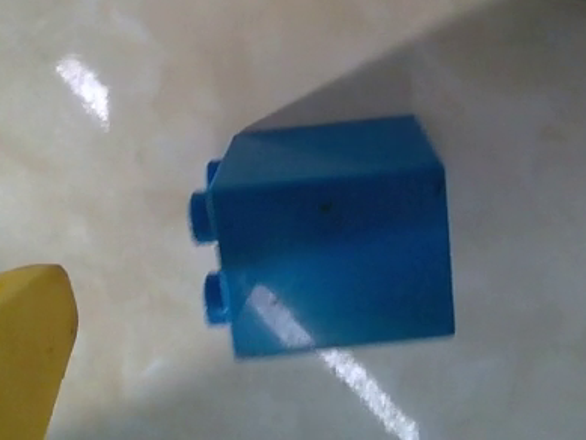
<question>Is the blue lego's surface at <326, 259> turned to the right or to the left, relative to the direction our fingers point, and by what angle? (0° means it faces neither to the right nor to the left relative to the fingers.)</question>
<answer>Right by 2°</answer>
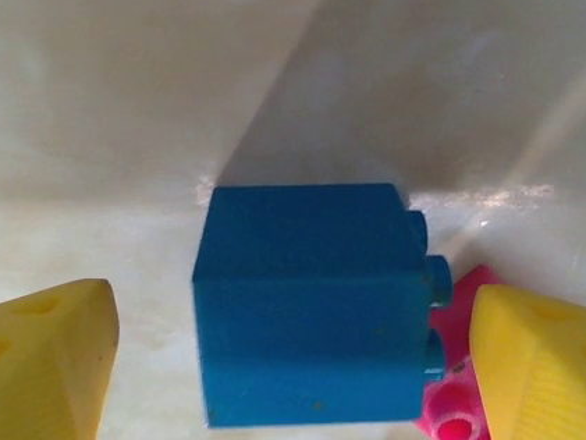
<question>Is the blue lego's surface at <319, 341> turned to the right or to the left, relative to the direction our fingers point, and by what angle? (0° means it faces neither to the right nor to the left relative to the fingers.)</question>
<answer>Right by 2°</answer>
